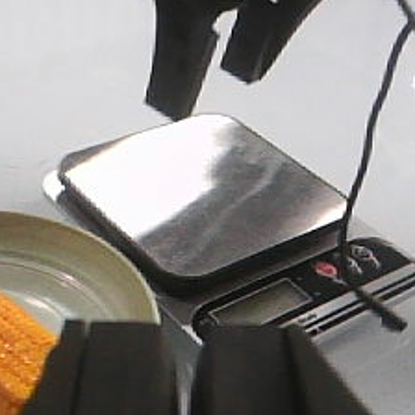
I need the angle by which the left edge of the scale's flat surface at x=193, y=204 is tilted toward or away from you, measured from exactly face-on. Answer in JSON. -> {"direction": "toward", "degrees": 7}
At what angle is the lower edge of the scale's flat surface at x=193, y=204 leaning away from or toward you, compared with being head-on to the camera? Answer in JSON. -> {"direction": "toward", "degrees": 55}
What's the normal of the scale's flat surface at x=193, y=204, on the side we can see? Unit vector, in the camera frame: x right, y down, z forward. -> (0.08, -0.81, -0.57)
